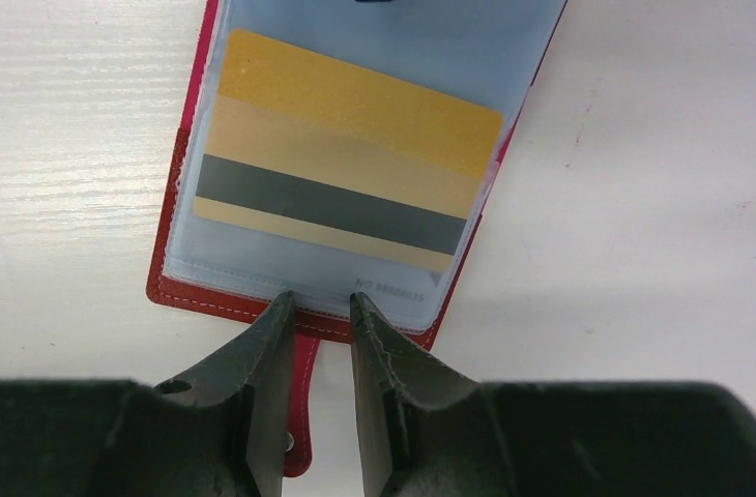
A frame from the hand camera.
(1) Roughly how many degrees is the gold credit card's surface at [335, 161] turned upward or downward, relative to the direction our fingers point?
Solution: Up by 33°.
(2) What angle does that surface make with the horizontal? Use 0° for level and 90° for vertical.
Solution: 3°.
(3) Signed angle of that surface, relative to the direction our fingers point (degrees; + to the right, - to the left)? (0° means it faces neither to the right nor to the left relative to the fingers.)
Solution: 8
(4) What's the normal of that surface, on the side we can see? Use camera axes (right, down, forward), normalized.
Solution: x=0.22, y=0.31, z=-0.93
